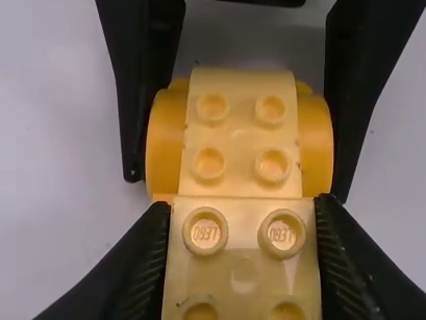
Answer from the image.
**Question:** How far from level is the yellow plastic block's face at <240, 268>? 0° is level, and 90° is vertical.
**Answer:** 3 degrees.

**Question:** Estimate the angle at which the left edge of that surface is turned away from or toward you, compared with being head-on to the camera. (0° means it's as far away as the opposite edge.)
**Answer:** 4 degrees toward.

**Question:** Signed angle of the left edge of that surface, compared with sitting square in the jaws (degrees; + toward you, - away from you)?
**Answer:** 4

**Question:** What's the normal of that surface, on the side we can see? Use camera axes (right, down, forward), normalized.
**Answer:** [0.01, -0.32, -0.95]

